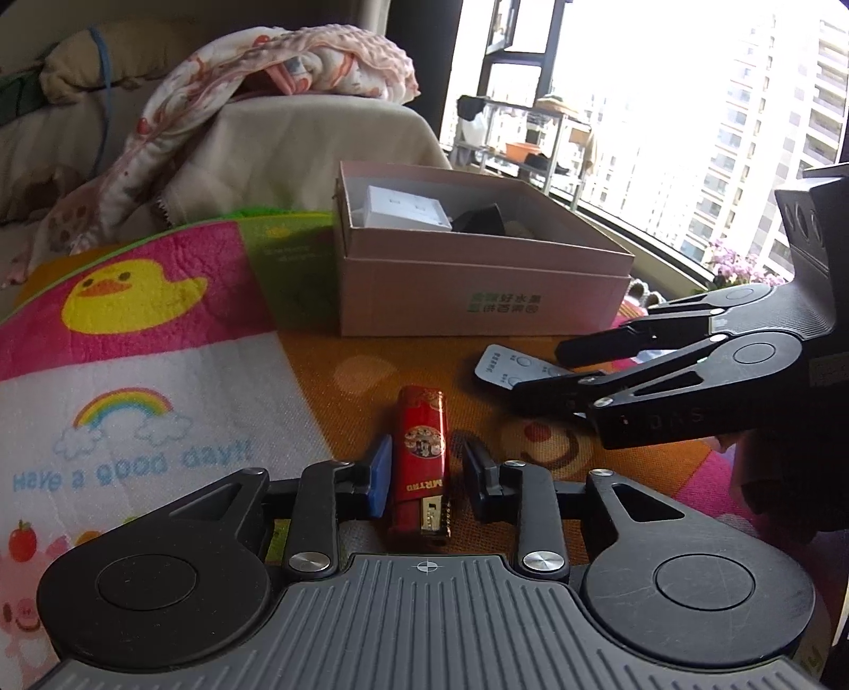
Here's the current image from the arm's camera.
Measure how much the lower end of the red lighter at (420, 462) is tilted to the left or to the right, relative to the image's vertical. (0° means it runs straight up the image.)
2 degrees to the left
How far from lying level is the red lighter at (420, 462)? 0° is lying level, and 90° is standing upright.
2 degrees
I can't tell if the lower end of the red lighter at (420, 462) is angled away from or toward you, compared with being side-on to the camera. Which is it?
toward me
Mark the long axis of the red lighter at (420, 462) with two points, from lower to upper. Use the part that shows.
(417, 538) and (423, 386)
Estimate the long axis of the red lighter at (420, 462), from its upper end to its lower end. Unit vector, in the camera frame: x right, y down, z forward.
x=-0.03, y=0.59, z=-0.81
